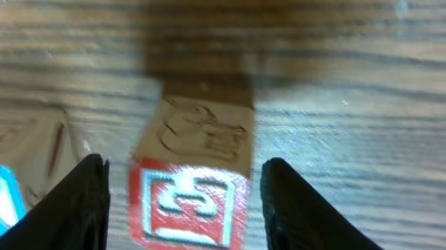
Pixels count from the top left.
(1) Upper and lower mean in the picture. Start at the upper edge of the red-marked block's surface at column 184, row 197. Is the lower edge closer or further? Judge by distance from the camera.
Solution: Further.
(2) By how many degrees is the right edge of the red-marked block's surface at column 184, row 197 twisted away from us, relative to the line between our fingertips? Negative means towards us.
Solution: -8
